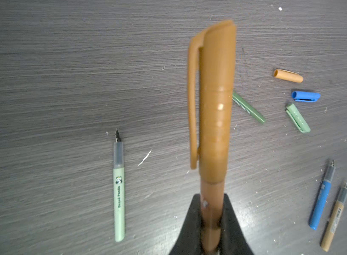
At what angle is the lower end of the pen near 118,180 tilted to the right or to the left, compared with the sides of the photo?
1° right.
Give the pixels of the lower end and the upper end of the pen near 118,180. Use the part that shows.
119,241 and 118,129
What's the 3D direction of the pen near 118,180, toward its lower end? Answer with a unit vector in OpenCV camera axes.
[0.06, 0.99, -0.10]
